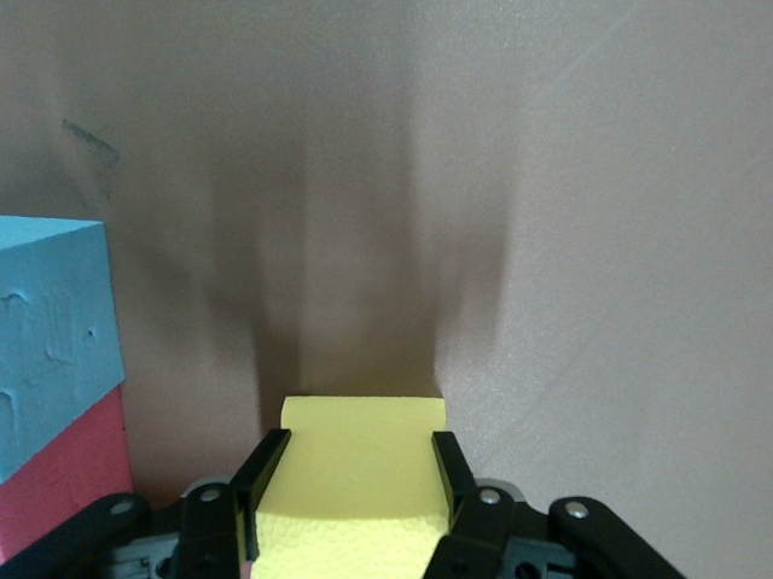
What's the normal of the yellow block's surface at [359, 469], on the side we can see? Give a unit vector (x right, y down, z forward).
[0.02, -0.93, -0.35]
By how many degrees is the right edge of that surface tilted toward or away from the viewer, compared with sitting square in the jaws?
3 degrees away from the viewer
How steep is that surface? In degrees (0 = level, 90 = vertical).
86 degrees
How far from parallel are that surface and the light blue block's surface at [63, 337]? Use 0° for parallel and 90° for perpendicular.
89 degrees
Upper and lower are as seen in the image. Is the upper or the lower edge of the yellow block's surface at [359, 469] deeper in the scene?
the upper edge
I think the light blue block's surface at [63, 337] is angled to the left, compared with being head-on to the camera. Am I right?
no
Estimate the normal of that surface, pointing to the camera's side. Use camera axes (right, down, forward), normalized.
[1.00, 0.04, -0.02]
